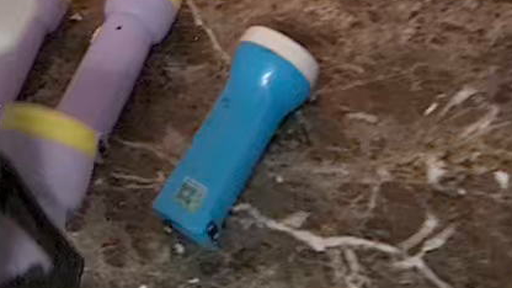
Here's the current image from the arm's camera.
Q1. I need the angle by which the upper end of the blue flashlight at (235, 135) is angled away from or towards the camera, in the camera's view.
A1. Away from the camera by 12 deg.

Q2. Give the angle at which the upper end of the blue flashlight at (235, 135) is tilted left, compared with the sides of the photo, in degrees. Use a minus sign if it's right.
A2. -30

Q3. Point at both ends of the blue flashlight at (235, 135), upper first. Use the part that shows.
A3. (291, 39) and (178, 231)

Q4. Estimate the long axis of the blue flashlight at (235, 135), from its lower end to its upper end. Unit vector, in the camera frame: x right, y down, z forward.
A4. (0.52, -0.83, 0.21)

